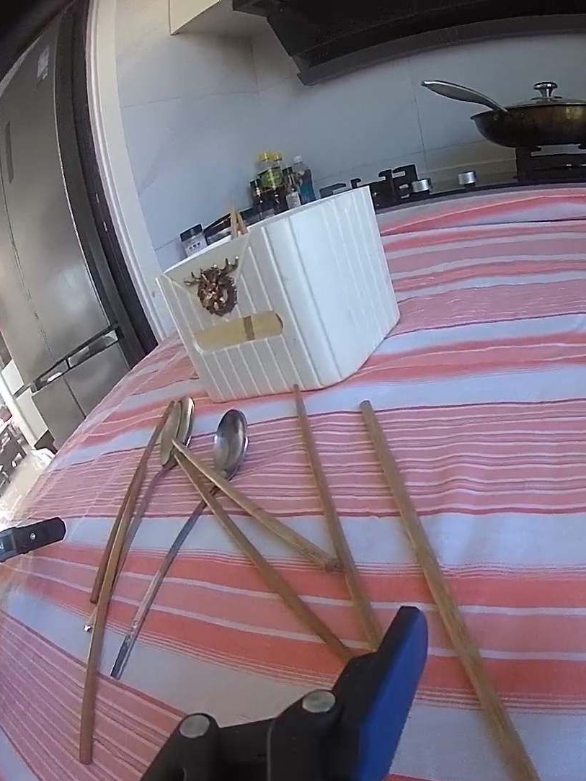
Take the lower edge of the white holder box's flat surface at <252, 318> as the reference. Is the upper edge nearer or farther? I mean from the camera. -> Nearer.
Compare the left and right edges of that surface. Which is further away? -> The left edge.
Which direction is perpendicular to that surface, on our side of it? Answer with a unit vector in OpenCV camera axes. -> (-0.48, 0.57, -0.67)
